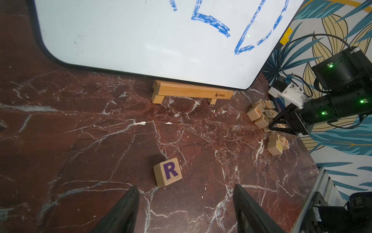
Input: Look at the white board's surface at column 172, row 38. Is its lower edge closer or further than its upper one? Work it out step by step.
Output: Normal (right, down, forward): x=0.48, y=0.62, z=-0.62
Result: further
